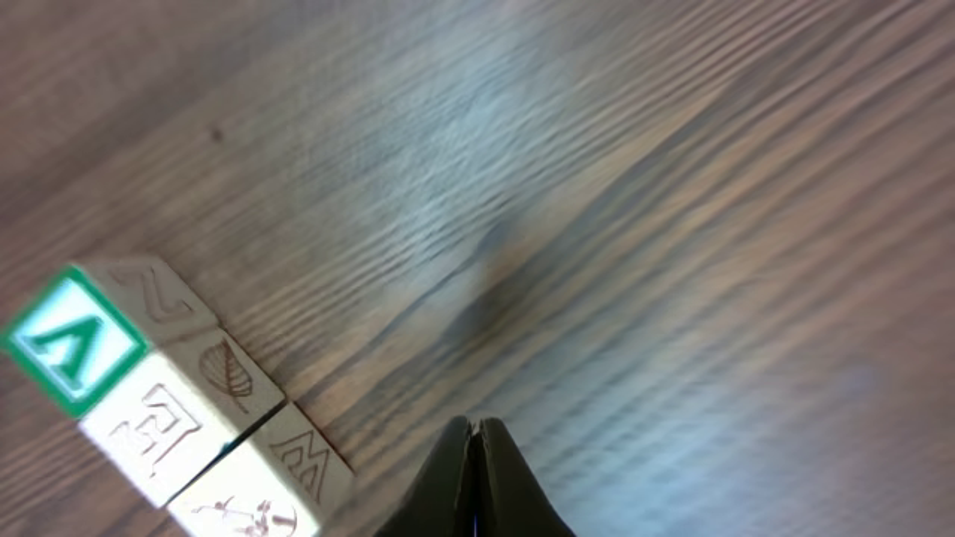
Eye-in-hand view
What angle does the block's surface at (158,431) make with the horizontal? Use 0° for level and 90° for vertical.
2 deg
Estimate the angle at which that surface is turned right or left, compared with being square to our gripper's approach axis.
left by 1 deg
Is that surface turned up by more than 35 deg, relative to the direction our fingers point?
no
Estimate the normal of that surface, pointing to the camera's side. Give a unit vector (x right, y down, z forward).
[-0.01, 0.07, -1.00]
